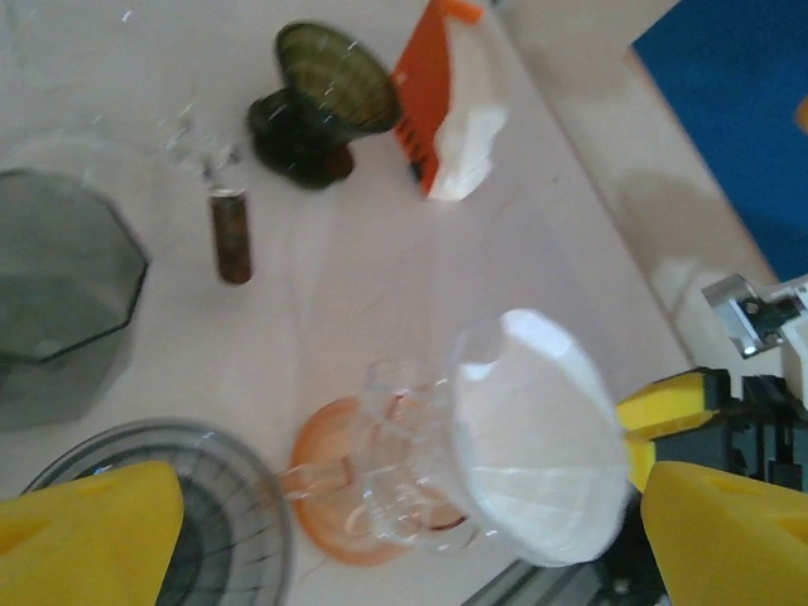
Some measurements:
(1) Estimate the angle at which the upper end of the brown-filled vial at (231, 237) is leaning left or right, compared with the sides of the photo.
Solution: Left by 7 degrees.
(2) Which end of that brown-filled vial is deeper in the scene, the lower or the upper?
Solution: The lower end.
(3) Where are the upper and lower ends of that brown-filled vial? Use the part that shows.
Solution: (226, 190) and (237, 284)
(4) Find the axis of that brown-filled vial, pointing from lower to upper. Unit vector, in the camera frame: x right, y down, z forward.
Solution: (0.14, -0.72, -0.68)
